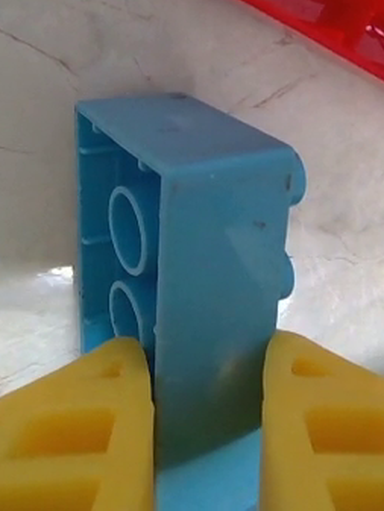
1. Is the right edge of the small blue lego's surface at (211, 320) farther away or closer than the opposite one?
farther away
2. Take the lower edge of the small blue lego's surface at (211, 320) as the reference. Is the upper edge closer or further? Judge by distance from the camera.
closer
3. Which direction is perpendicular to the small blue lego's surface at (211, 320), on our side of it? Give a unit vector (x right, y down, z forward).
[0.42, 0.45, -0.79]
